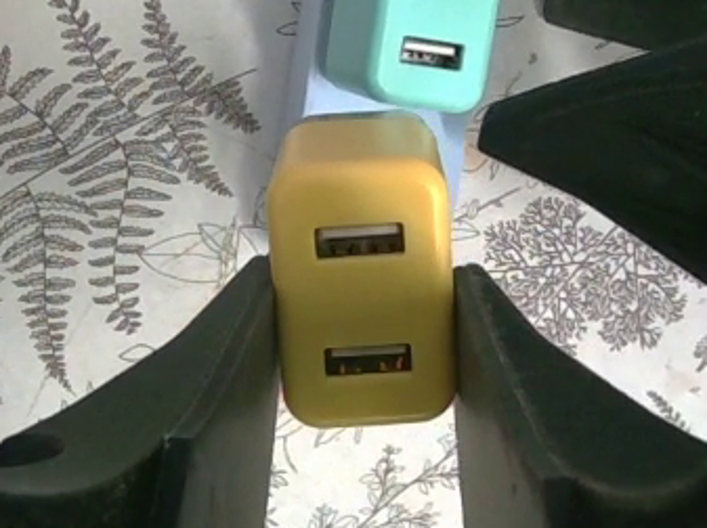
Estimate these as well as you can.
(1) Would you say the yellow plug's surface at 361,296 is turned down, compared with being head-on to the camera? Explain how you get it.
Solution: Normal (right, down, forward): x=-0.01, y=0.34, z=-0.94
Result: Yes
